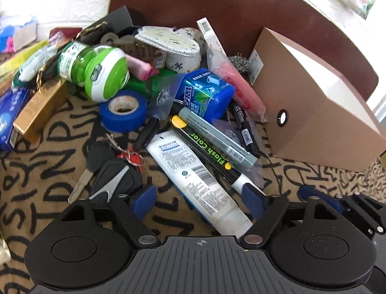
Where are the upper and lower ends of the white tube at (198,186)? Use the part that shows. (155,134) and (242,235)
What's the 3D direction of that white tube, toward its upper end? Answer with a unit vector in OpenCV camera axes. [-0.61, -0.66, 0.43]
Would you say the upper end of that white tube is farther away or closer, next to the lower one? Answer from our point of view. Farther away
